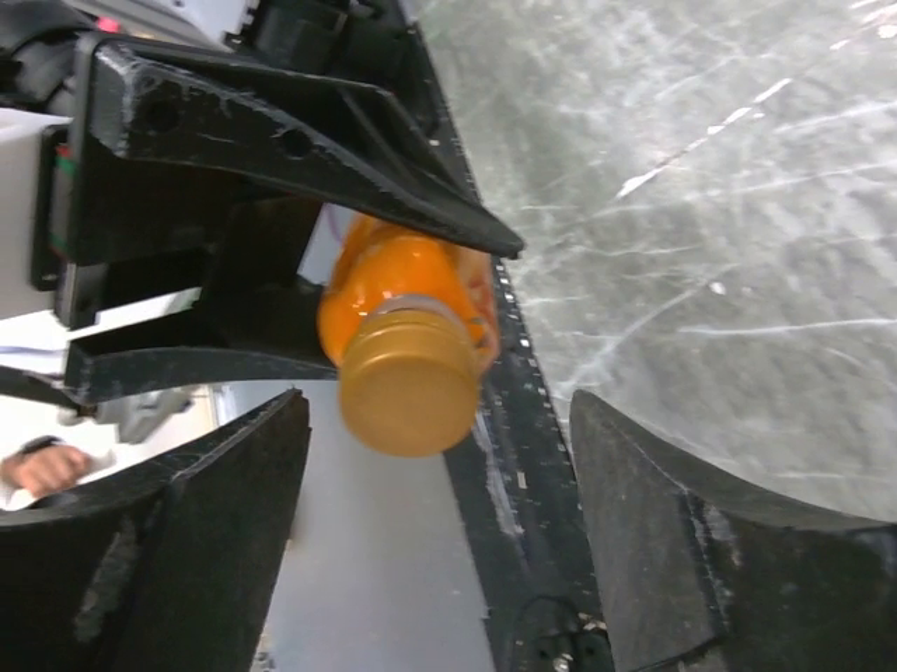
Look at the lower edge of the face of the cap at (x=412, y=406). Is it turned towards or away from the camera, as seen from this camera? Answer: away
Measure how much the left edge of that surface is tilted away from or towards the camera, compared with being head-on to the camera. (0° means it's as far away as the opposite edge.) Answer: away by 5°
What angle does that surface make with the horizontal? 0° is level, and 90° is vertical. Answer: 54°
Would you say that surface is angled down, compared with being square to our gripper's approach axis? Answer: no
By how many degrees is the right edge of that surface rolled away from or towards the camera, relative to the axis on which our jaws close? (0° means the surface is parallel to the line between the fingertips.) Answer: away by 1°
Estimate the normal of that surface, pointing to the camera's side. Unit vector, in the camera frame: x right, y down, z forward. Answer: [-0.01, 0.50, -0.87]
